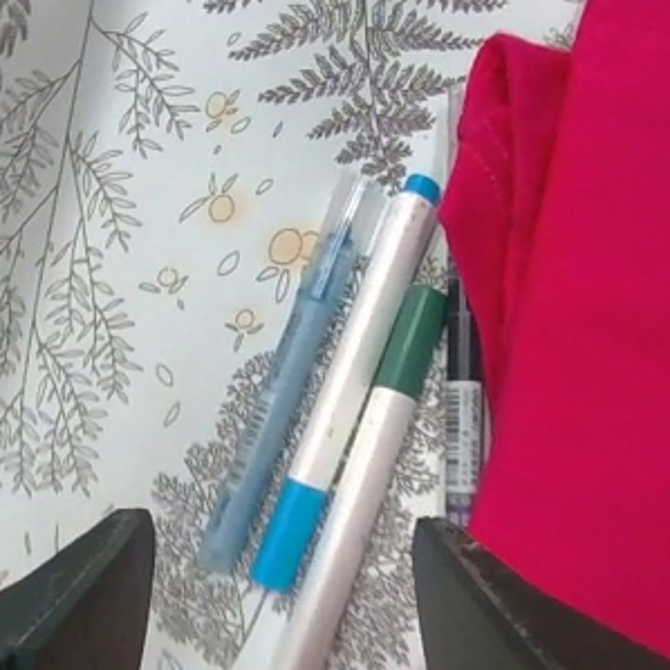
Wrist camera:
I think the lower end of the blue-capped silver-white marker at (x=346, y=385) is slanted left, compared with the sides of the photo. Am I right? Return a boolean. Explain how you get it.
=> Ends: lower (x=268, y=587); upper (x=426, y=177)
Result: true
